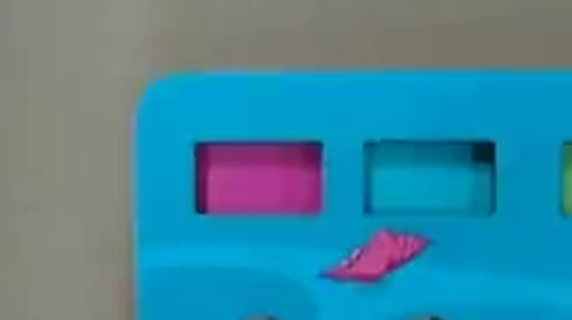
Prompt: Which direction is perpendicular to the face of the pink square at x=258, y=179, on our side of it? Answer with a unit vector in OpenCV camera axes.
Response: x=-0.09, y=-0.10, z=-0.99

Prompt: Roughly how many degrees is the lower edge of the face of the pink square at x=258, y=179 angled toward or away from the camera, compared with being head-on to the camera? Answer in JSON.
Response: {"direction": "toward", "degrees": 5}

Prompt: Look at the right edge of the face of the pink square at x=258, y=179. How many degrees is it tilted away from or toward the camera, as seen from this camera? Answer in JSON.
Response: {"direction": "toward", "degrees": 7}

